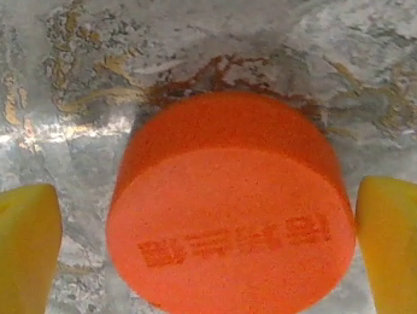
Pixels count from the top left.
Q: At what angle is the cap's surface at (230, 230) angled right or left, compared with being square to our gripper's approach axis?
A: 1° left.
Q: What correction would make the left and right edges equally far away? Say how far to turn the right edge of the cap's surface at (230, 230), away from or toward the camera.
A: Turn it 2° toward the camera.
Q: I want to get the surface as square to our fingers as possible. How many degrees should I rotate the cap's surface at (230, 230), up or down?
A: Turn it 4° down.
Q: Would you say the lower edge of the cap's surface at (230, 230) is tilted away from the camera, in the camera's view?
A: Yep.
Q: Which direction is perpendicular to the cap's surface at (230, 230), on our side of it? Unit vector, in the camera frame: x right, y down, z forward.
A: x=-0.01, y=0.60, z=-0.80
